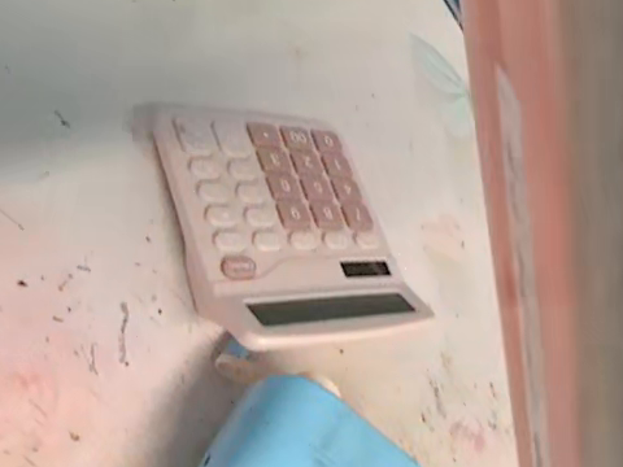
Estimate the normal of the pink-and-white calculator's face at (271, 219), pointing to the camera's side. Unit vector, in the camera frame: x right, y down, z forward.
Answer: (0.49, -0.56, -0.67)
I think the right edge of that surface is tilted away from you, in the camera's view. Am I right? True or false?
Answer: True.
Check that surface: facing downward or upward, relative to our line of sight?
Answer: Upward.
